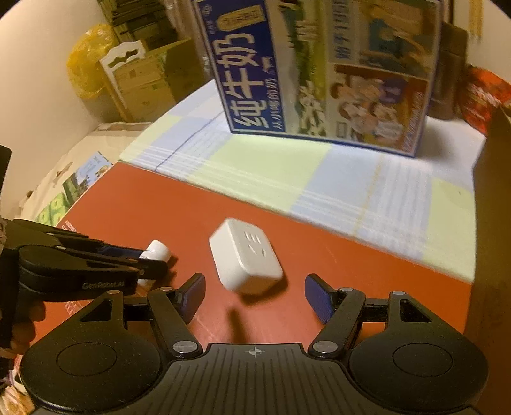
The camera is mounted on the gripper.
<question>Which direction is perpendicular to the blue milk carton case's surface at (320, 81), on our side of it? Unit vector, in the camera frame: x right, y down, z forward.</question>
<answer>x=-0.35, y=0.77, z=-0.54</answer>
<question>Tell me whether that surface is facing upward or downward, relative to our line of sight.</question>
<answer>downward</answer>
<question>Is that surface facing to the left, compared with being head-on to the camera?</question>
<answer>yep</answer>
